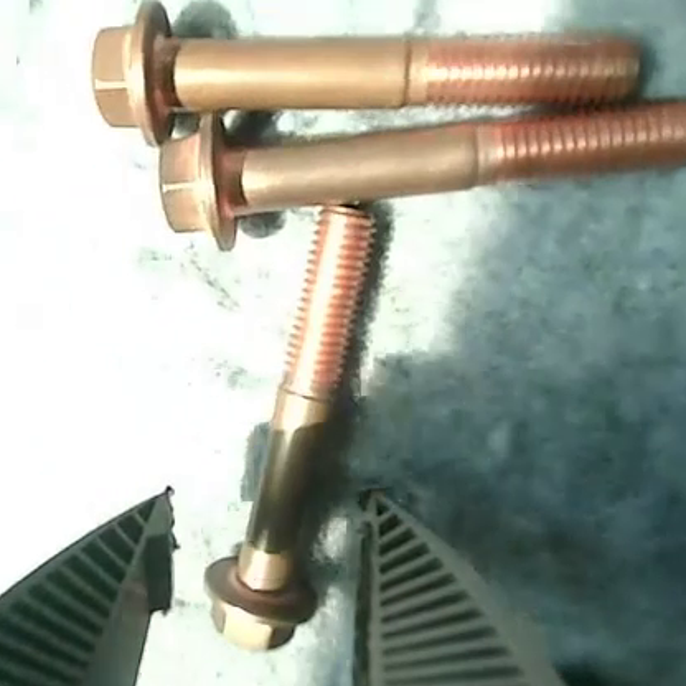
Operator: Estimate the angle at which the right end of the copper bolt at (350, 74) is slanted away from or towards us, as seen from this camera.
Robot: 0 degrees
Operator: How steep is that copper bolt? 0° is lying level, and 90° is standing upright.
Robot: 6 degrees
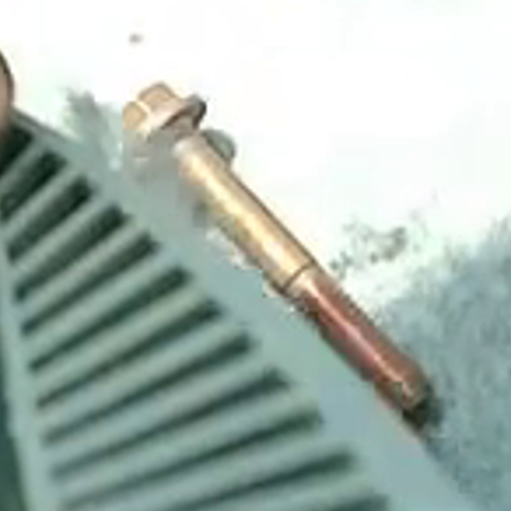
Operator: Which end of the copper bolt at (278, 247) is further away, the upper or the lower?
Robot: upper
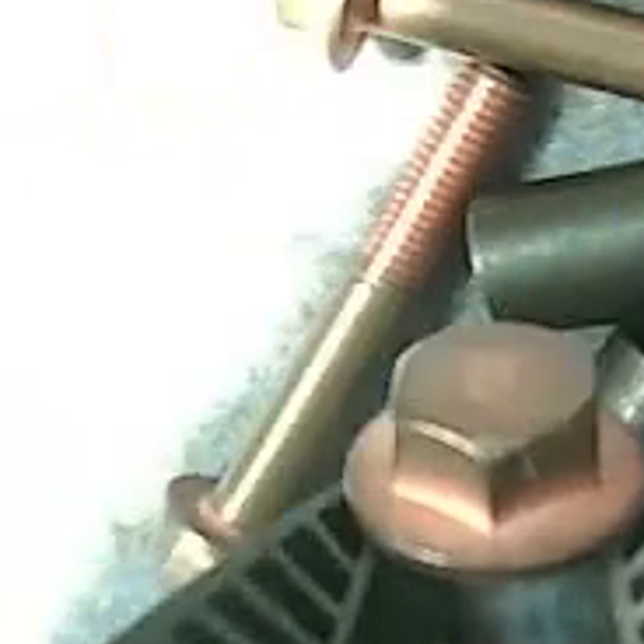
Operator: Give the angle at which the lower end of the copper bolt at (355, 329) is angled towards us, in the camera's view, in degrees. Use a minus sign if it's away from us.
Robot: -17
